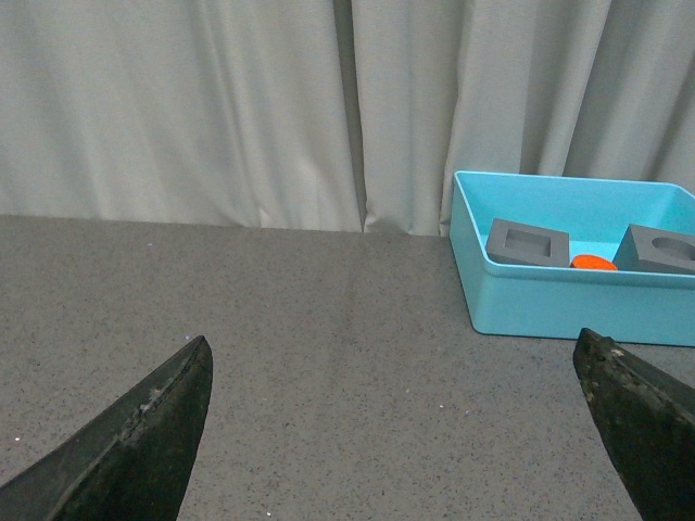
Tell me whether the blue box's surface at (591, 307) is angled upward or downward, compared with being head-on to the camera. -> Downward.
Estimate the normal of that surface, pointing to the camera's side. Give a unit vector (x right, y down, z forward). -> x=-0.06, y=0.64, z=-0.76
